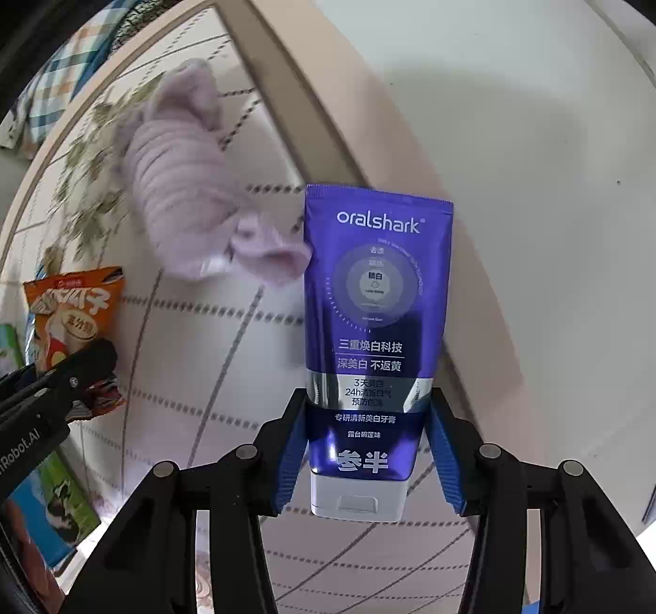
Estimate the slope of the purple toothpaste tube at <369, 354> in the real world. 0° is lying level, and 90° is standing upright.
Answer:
3 degrees
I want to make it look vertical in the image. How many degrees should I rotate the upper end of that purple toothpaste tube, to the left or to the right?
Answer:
turn it left by 4 degrees
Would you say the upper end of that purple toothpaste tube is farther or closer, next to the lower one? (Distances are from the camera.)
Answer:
closer
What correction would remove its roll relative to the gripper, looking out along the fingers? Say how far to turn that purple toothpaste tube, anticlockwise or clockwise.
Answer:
turn it anticlockwise by 4 degrees
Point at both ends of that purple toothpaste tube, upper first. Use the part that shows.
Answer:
<381, 186> and <356, 521>
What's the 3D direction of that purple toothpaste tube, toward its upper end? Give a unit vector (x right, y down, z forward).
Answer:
x=0.06, y=-0.99, z=-0.09
